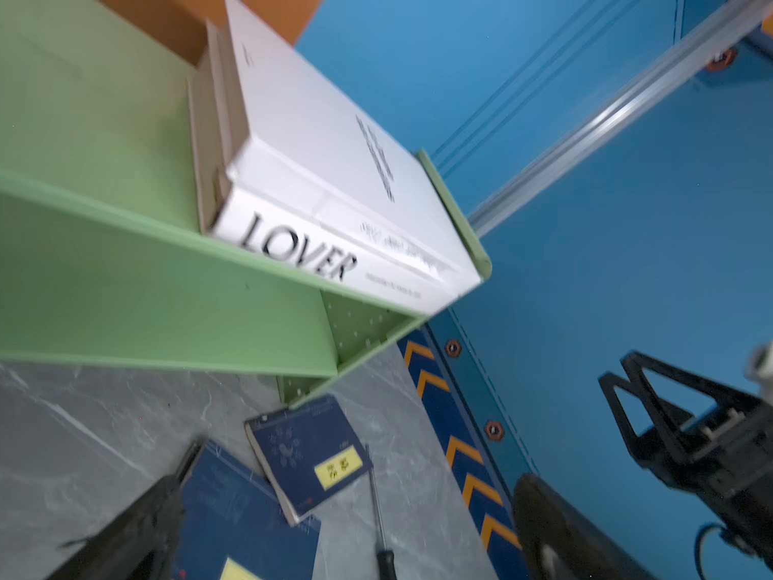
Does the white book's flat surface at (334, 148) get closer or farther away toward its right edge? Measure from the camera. farther away
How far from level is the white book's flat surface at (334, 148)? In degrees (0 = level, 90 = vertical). 2°
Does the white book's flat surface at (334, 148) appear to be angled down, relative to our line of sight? no
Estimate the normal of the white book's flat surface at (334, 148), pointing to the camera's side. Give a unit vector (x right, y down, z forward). [0.73, -0.52, -0.44]
